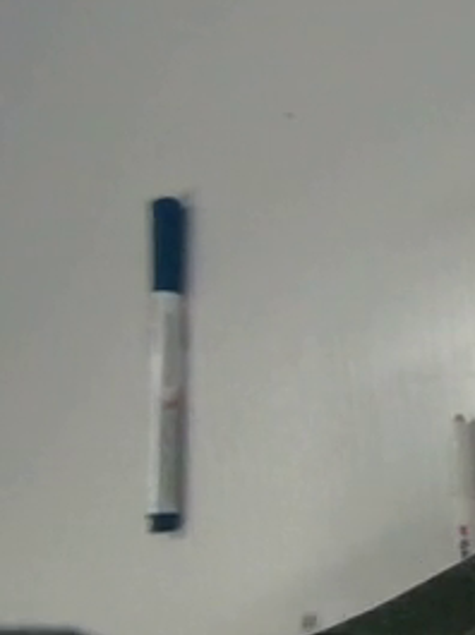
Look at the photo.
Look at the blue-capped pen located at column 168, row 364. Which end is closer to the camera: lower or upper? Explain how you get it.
Ends: lower column 165, row 531; upper column 171, row 197
Axis, upper to lower (right, down, forward): (-0.02, 0.97, -0.26)
Result: lower
